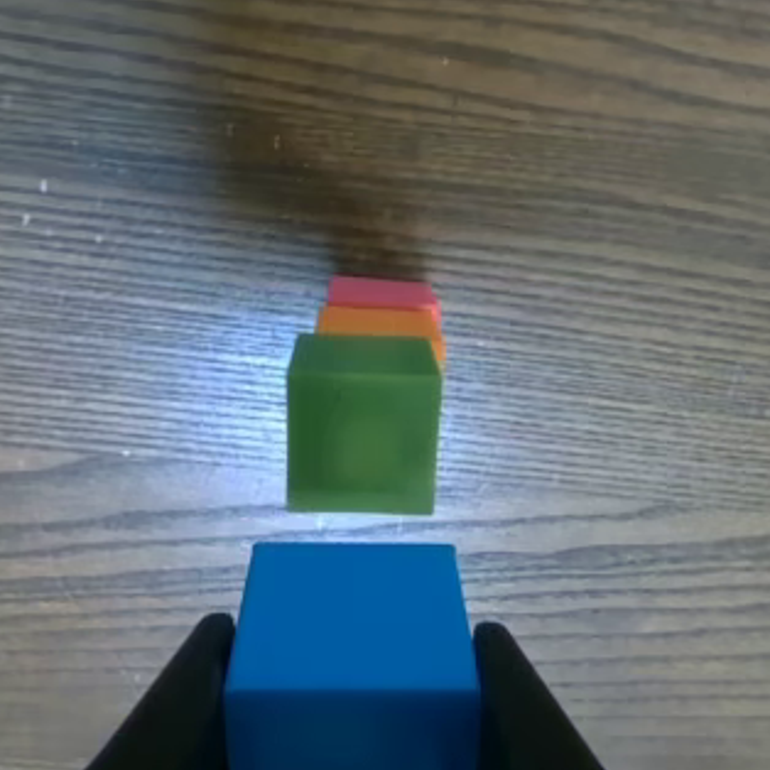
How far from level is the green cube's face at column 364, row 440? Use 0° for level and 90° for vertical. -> 3 degrees
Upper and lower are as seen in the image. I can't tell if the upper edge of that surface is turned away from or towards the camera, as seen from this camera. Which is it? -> towards the camera
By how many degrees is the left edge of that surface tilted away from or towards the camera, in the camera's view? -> 1 degree away from the camera
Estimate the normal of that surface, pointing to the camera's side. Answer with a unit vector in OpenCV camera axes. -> (0.00, 0.30, -0.95)
